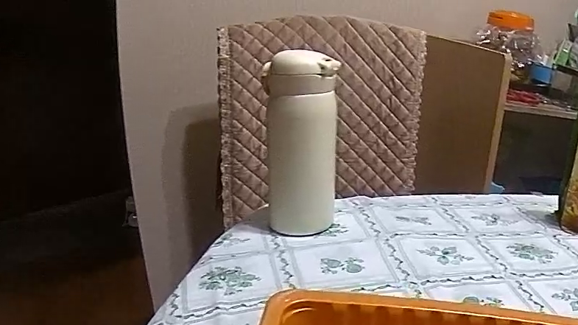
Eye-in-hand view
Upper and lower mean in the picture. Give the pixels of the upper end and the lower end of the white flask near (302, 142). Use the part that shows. (299, 49) and (307, 236)
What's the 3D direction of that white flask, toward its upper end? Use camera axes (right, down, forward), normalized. x=-0.08, y=-0.95, z=-0.30
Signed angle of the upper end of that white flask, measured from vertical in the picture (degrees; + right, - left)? -2
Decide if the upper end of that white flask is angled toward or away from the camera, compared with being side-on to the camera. Toward the camera.
